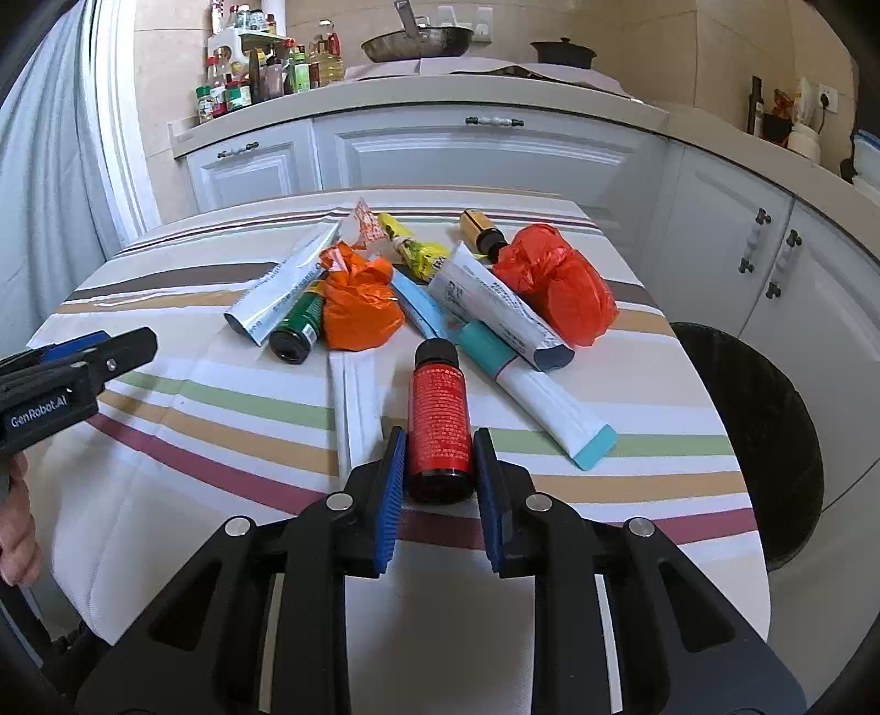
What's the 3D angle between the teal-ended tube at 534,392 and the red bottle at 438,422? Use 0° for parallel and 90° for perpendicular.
38 deg.
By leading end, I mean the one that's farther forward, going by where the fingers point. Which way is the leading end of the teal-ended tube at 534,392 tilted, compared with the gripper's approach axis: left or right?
Left.
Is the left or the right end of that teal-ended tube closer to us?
Right.
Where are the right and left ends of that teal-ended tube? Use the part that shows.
605,456 and 461,328
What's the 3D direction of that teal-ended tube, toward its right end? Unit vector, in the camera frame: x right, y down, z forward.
x=0.63, y=0.61, z=-0.47
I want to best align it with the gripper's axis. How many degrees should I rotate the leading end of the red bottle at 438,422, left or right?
Turn it 4 deg right.
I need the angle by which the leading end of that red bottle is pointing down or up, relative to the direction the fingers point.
25 deg up.
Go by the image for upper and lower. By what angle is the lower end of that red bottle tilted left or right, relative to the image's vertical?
4 deg right.
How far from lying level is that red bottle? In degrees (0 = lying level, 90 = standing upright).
3 deg.
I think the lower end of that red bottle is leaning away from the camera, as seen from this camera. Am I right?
No.
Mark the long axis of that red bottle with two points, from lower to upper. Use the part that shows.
444,504 and 432,338
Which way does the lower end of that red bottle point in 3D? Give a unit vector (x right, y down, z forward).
x=0.06, y=0.65, z=-0.76
